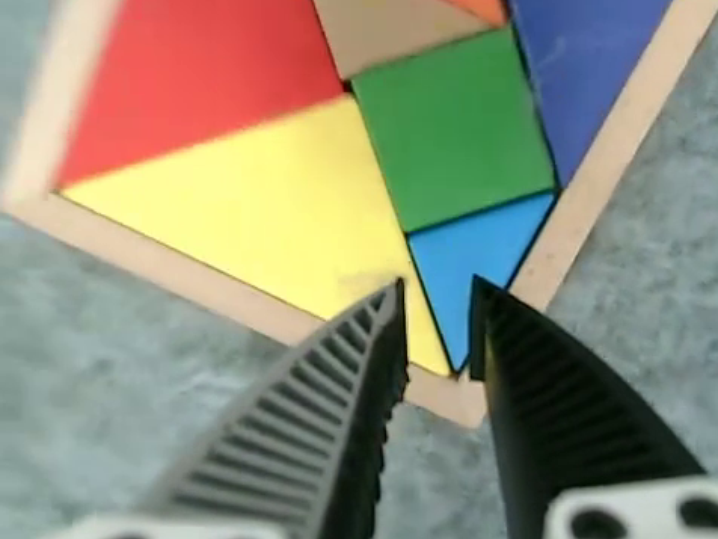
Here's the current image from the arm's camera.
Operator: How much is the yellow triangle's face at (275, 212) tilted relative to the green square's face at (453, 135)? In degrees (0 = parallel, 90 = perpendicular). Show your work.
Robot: Normal (right, down, forward): x=-0.18, y=0.40, z=-0.90
Other normal: x=-0.15, y=0.34, z=-0.93
Result: 4°
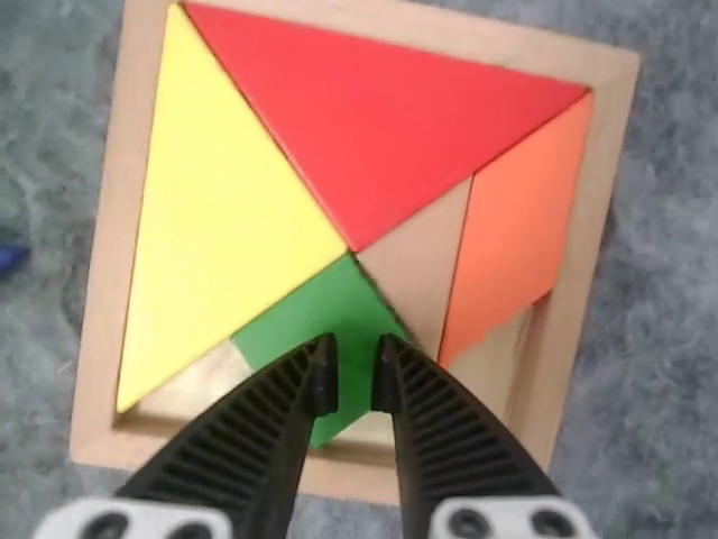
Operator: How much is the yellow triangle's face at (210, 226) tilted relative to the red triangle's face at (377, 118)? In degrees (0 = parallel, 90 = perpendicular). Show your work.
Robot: Normal (right, down, forward): x=0.04, y=0.09, z=-1.00
Other normal: x=0.04, y=0.10, z=-0.99
Result: 0°
